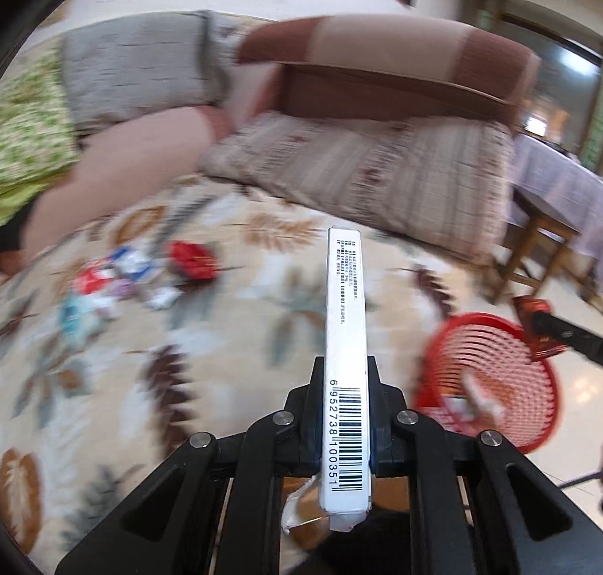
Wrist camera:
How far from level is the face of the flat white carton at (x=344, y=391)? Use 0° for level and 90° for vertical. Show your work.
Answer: Normal (right, down, forward): [0.01, -0.53, -0.85]
Up: [0.04, -0.74, -0.67]
Result: 16°
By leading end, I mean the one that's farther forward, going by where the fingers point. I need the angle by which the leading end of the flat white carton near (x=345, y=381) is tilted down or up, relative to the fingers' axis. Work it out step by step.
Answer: Ends: upper (x=345, y=227); lower (x=345, y=530)
Axis, lower to upper (right, down, forward): [0.09, -0.84, 0.53]
Fingers: [0.14, -0.24, 0.96]
Result: 44° up
